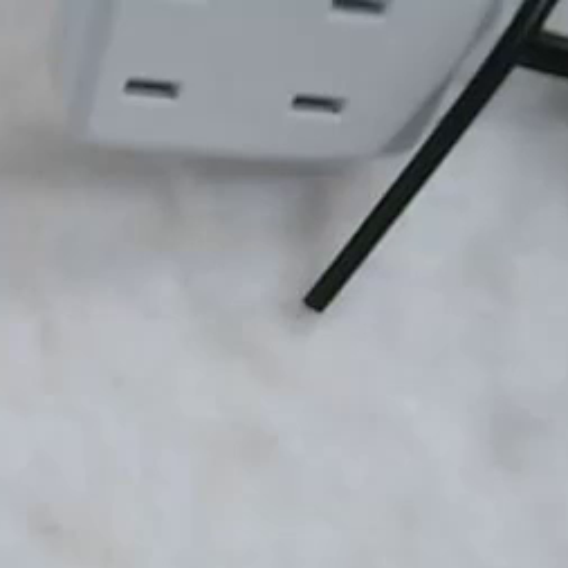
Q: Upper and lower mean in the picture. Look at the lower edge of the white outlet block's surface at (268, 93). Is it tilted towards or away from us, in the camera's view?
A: Away.
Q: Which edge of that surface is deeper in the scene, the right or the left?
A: Right.
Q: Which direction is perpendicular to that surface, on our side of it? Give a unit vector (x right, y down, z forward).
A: [0.23, 0.74, -0.63]
